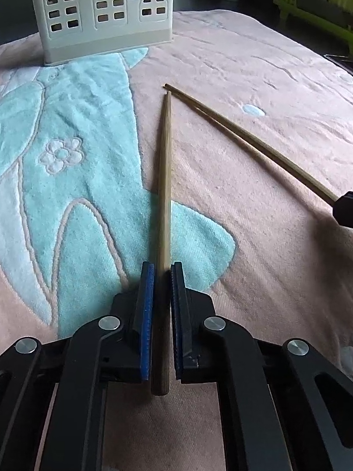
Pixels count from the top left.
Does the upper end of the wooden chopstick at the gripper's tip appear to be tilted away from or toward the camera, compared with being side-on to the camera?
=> away from the camera
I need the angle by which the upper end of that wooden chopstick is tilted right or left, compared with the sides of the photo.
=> right by 1°
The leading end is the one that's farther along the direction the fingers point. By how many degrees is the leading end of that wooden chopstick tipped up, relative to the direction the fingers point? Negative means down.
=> 34
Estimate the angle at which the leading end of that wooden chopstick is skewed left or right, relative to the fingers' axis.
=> right by 2°
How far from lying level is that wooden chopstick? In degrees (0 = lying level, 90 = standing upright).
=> 1°
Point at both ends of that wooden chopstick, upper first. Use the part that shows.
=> (166, 91) and (159, 395)
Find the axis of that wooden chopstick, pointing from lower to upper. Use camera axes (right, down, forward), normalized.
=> [-0.01, -0.84, 0.55]
